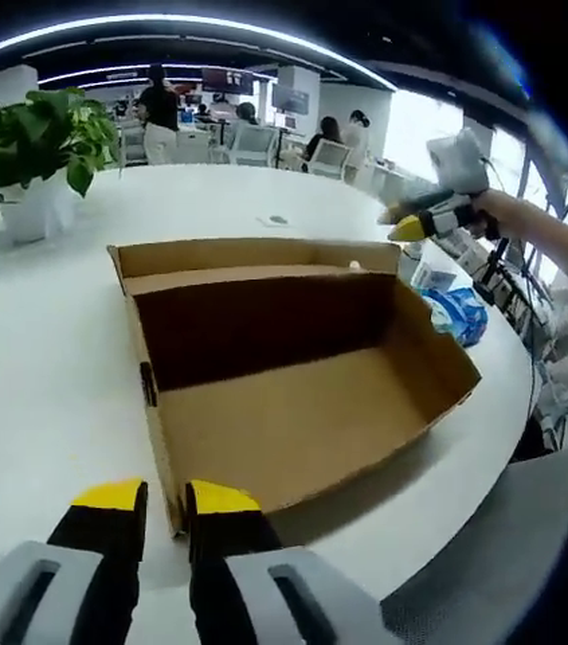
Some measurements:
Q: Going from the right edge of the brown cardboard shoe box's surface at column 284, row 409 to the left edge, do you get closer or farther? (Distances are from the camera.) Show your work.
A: Normal (right, down, forward): (0.27, -0.73, -0.62)
Result: Closer
